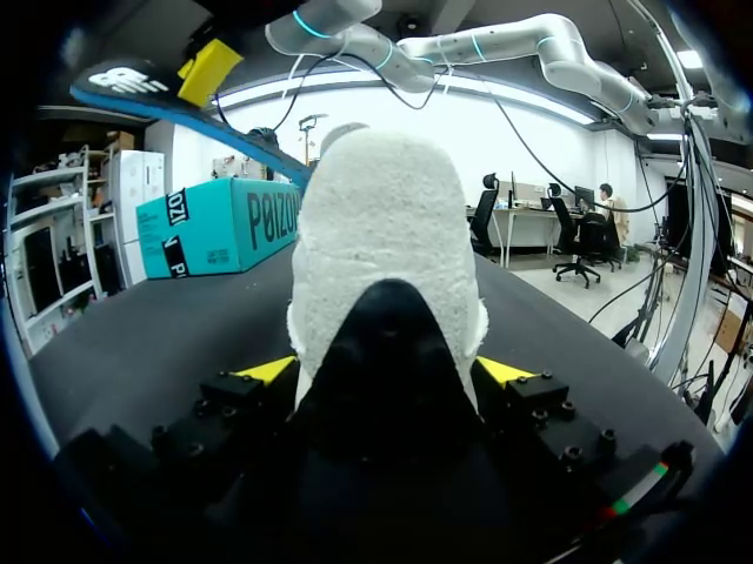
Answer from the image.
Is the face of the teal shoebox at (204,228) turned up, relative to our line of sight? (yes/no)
No.

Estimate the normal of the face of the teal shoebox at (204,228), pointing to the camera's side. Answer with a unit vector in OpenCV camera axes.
(0.04, 0.34, -0.94)

